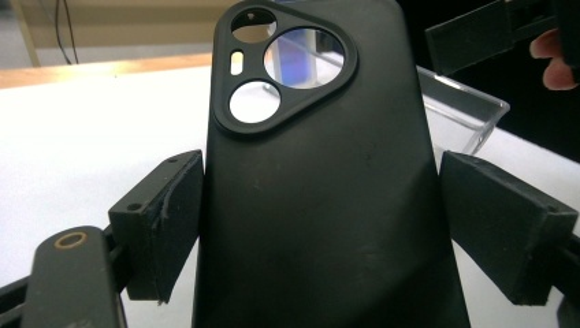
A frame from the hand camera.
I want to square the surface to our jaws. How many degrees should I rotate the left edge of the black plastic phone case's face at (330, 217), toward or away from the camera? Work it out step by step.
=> Normal (right, down, forward): [-0.05, -0.26, -0.96]
Line between the fingertips: [1.00, 0.01, 0.00]
Result: Turn it 3° toward the camera
